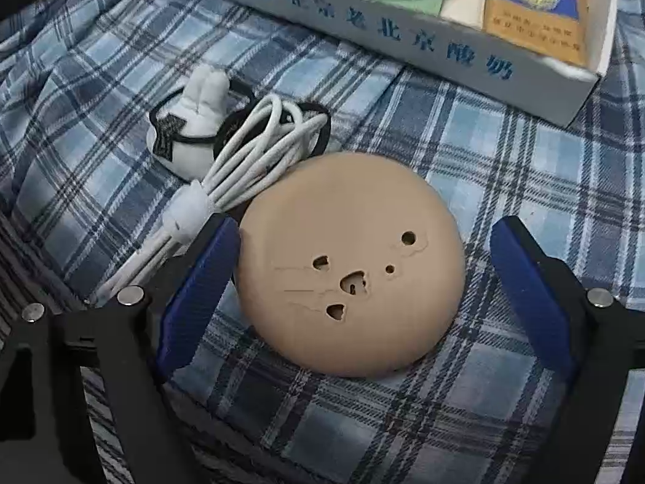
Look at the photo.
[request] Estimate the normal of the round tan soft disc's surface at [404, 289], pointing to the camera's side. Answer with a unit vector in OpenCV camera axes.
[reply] (-0.02, -0.27, -0.96)
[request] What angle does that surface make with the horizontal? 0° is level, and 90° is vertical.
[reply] 8°.
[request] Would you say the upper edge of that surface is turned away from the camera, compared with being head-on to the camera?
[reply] Yes.
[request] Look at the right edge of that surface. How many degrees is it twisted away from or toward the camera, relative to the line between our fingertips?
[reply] 4° away.
